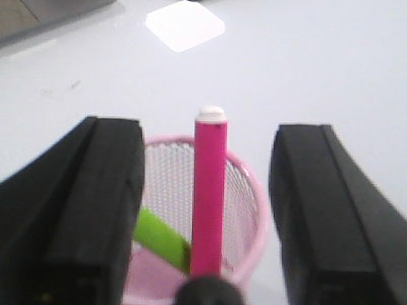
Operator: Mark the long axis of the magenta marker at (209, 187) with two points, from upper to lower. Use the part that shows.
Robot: (212, 106) and (206, 276)
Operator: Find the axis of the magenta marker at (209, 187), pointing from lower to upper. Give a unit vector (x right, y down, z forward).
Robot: (0.03, -0.93, -0.36)
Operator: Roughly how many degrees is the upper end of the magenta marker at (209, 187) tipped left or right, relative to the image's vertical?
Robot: right by 2°
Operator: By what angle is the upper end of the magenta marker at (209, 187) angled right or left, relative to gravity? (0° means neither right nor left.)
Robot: 0°
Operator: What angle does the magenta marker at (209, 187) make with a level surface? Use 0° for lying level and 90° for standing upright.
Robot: 60°
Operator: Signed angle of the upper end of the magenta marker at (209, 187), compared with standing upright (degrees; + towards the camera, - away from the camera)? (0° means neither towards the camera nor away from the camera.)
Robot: -30
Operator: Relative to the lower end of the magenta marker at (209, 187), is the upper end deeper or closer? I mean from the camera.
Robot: closer
